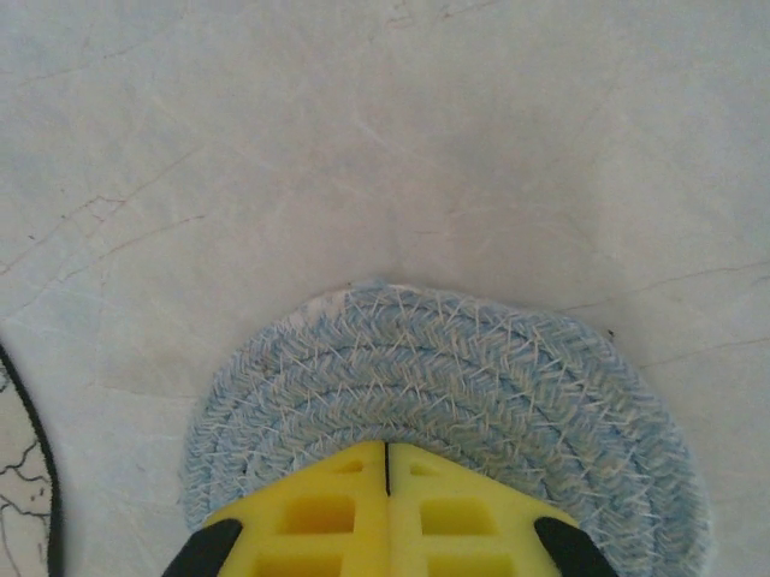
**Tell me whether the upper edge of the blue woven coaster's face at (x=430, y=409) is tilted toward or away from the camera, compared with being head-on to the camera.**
toward

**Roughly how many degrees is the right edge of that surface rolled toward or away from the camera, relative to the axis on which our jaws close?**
13° toward

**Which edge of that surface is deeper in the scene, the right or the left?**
left

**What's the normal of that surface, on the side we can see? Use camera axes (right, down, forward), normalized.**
[-0.23, 0.22, -0.95]

